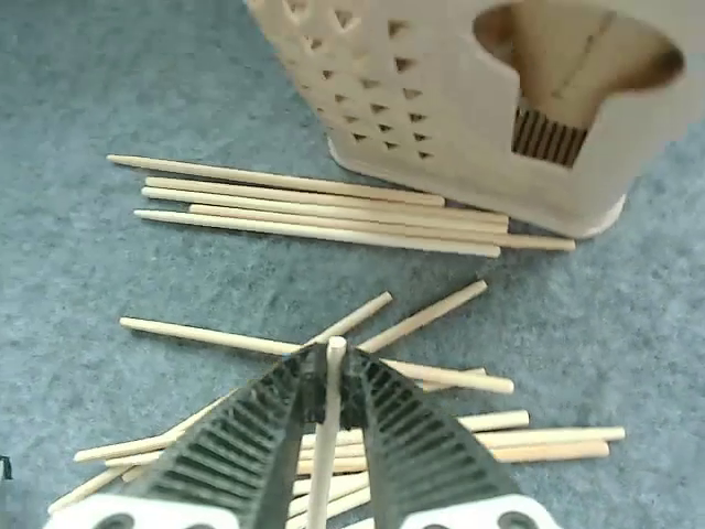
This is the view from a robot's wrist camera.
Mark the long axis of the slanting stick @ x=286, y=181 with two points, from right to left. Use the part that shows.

x=444, y=201 and x=107, y=158

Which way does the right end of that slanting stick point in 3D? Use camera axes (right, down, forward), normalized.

(0.95, 0.16, -0.27)

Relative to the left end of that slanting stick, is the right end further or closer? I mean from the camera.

Closer.

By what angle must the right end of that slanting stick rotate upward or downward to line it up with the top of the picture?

Turn it up by 7 degrees.

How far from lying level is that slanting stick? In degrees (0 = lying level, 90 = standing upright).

1 degree.

